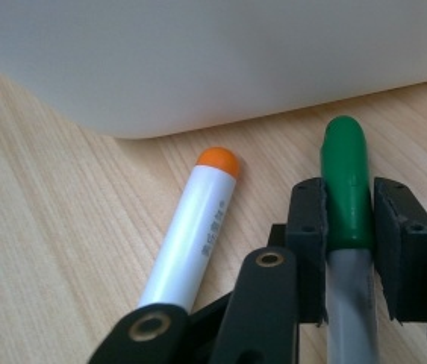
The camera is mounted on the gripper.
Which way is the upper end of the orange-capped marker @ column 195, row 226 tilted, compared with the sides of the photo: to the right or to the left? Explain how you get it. Ends: upper column 225, row 149; lower column 162, row 312
Result: To the right
